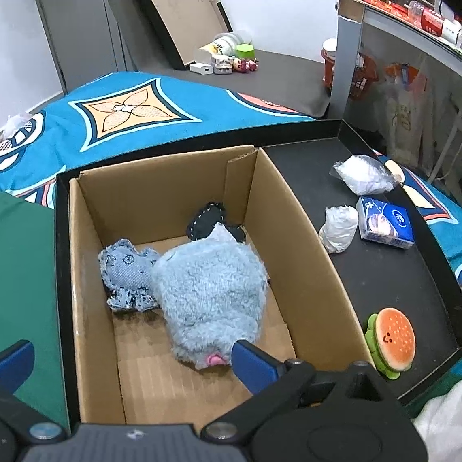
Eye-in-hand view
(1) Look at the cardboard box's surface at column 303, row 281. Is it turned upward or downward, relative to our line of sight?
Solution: down
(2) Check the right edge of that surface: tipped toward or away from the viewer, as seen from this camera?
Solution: toward
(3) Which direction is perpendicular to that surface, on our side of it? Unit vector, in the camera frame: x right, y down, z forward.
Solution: x=-0.93, y=0.17, z=-0.32
